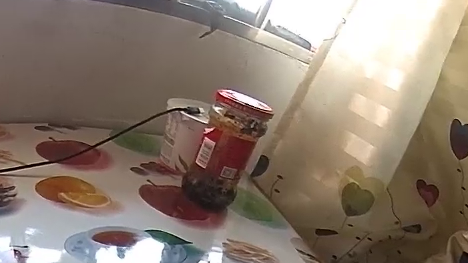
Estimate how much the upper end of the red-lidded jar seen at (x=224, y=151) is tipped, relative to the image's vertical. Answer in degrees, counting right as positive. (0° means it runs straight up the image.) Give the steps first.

Ends: upper (x=247, y=95); lower (x=203, y=207)
Result: 21

